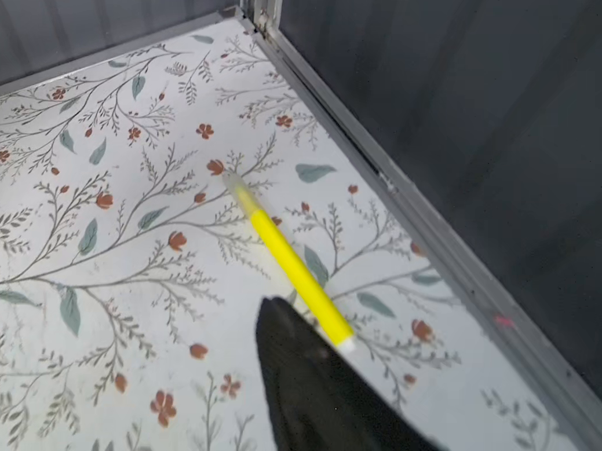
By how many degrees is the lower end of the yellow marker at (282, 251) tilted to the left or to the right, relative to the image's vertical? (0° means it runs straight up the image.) right by 35°
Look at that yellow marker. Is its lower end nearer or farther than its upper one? nearer
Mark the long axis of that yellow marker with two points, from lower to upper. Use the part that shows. (352, 350) and (227, 173)
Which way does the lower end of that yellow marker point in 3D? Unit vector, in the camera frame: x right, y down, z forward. [0.58, 0.76, -0.29]
